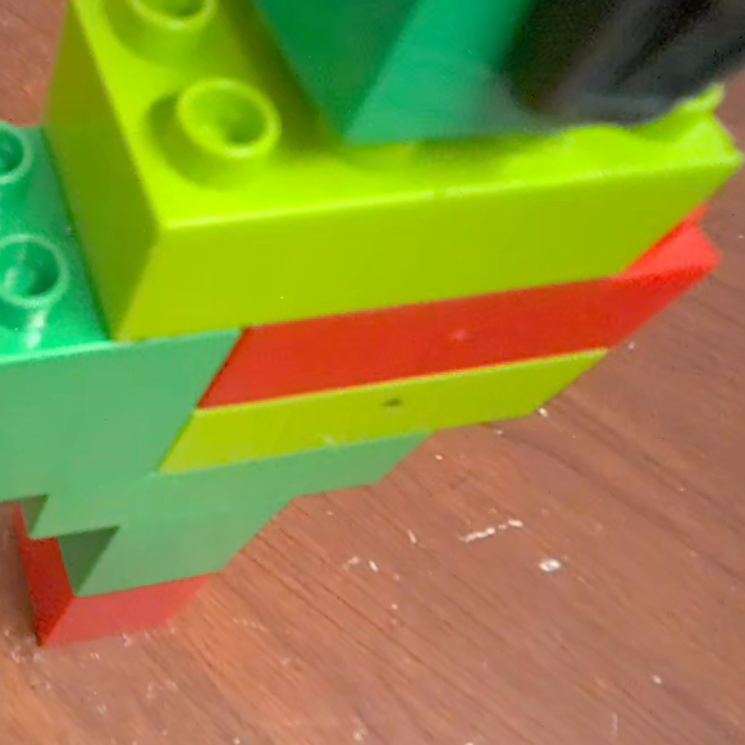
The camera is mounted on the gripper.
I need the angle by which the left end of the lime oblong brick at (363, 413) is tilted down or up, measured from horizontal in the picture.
9 degrees down

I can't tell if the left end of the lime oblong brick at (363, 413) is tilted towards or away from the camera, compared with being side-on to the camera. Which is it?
towards

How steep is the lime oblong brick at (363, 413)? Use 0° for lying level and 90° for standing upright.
5 degrees

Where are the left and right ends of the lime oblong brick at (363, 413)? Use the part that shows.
(158, 448) and (611, 372)

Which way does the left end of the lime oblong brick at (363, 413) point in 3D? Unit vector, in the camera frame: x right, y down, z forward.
x=-0.86, y=0.16, z=-0.48

